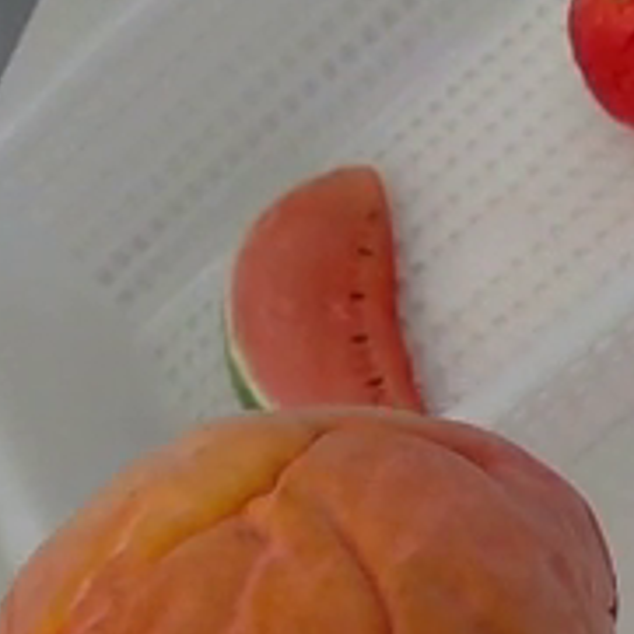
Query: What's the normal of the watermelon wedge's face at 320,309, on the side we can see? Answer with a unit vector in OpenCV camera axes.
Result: [0.10, -0.61, -0.79]
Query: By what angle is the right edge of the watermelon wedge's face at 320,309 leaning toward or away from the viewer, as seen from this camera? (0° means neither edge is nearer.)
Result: 7 deg away from the viewer.
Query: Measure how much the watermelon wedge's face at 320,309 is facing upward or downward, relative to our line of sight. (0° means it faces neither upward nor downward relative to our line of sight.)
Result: 38 deg upward.
